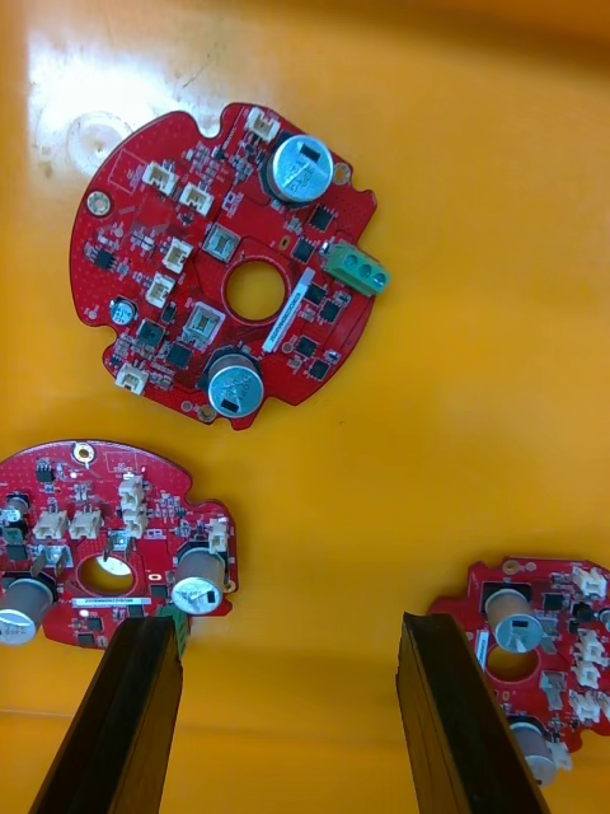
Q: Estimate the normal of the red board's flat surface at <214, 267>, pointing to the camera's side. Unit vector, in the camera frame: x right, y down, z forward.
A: x=0.20, y=0.35, z=-0.91
